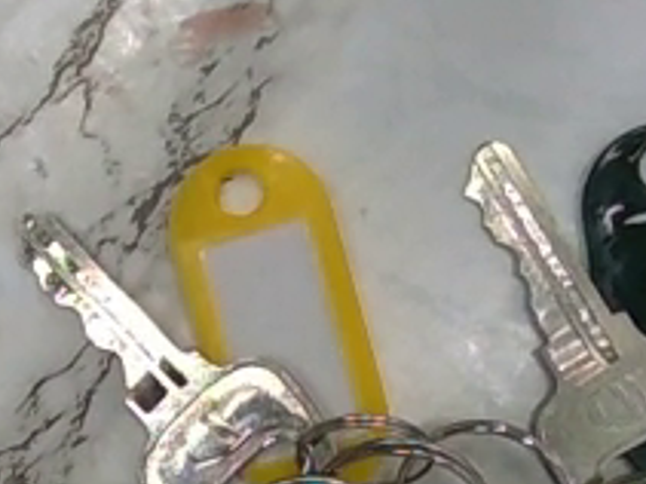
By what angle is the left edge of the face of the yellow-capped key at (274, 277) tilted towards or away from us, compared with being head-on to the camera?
Towards us by 1°
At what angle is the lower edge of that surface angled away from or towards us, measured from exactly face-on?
Towards us by 6°
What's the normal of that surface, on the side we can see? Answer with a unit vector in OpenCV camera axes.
x=0.05, y=-0.14, z=-0.99
